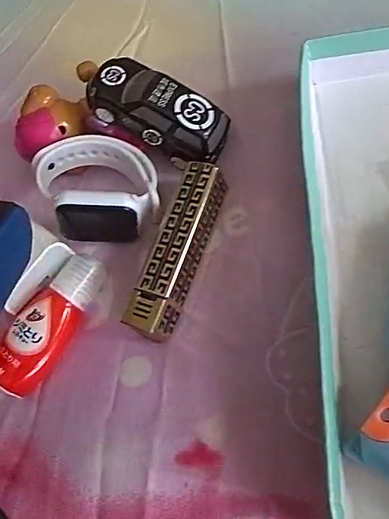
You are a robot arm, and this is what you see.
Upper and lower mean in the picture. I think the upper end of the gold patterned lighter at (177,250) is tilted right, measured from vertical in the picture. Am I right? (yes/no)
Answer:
yes
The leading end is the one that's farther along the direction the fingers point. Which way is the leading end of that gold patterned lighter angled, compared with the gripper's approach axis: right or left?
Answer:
right
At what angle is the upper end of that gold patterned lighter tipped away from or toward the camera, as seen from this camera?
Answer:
16° away from the camera
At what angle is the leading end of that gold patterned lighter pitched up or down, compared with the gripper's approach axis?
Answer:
35° up
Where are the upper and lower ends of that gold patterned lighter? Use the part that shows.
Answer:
(211,163) and (142,336)
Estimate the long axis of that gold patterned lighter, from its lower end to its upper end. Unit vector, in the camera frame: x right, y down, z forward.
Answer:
[0.34, -0.90, 0.26]
